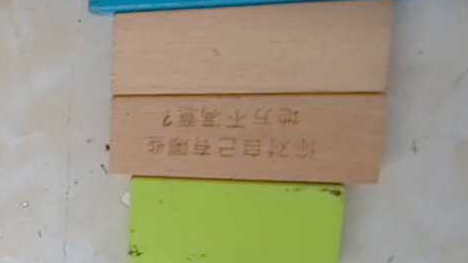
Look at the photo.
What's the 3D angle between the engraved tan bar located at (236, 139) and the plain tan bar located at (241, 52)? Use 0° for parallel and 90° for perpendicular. 3°
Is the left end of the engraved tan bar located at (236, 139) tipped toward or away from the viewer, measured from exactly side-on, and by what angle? toward the viewer by 3°
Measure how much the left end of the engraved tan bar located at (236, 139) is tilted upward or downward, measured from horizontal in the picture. upward by 2°
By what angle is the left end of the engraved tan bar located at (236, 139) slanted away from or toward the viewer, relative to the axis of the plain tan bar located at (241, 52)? 0°
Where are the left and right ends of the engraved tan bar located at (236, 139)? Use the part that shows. (110, 133) and (384, 145)
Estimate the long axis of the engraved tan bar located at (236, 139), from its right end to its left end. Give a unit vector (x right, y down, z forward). x=-1.00, y=-0.07, z=-0.04
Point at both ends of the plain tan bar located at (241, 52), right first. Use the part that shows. (392, 44) and (112, 58)
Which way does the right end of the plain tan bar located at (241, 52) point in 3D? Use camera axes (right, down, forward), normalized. x=1.00, y=0.03, z=0.04
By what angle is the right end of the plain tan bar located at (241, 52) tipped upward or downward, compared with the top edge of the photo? upward by 3°
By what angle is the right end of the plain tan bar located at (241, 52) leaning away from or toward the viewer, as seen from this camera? away from the viewer by 2°
